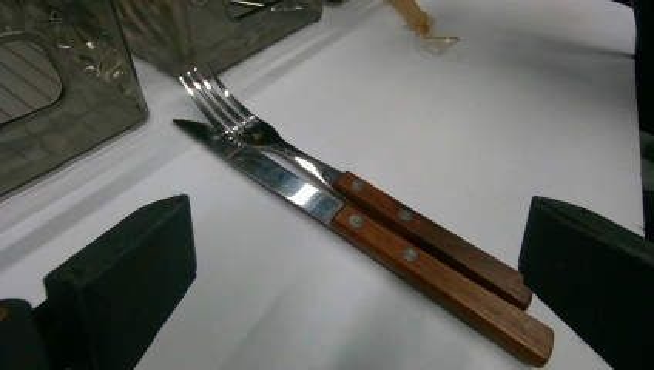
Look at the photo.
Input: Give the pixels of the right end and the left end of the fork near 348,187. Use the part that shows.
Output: 532,299 and 176,82
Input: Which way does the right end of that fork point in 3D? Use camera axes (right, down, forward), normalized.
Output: x=0.80, y=0.50, z=-0.35
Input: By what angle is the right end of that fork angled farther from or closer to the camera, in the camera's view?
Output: closer by 24 degrees
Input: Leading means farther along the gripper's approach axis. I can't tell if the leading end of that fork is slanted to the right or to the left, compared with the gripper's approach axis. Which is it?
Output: left
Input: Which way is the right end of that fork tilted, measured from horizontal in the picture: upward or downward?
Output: down
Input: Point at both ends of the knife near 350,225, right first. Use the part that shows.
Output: 550,353 and 178,115
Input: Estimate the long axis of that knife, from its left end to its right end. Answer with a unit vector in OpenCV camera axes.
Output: x=0.81, y=0.49, z=-0.33
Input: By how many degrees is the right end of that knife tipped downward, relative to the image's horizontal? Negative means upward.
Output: 33
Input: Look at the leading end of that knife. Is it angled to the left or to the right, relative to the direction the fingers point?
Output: left
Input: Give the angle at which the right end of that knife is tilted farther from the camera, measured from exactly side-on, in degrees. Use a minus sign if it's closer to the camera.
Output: -17
